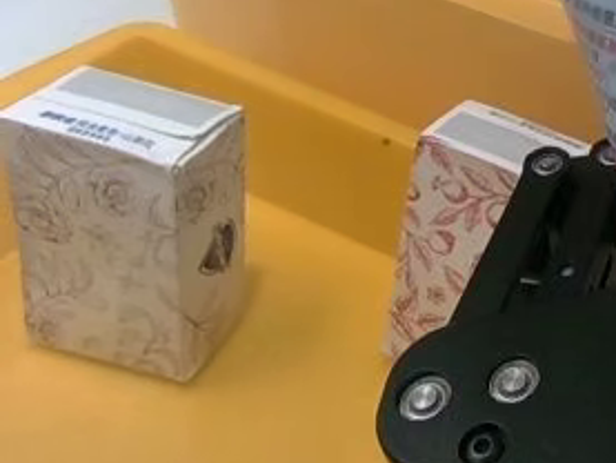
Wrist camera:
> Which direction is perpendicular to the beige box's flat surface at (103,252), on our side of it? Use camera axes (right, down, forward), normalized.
x=-0.49, y=0.59, z=-0.64
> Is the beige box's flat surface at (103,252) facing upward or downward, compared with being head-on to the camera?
Down
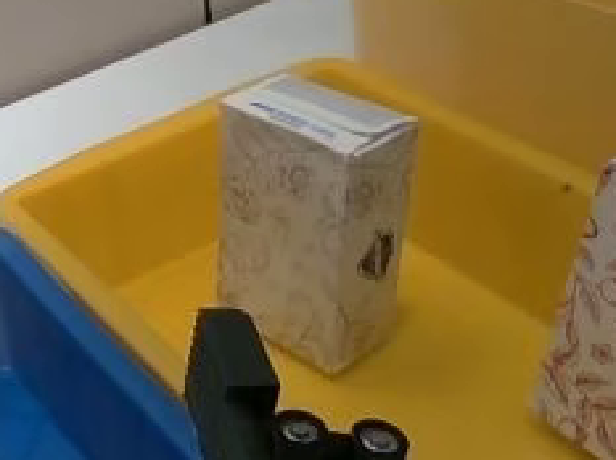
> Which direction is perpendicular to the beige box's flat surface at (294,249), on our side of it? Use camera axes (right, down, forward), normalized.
x=-0.66, y=0.38, z=-0.64
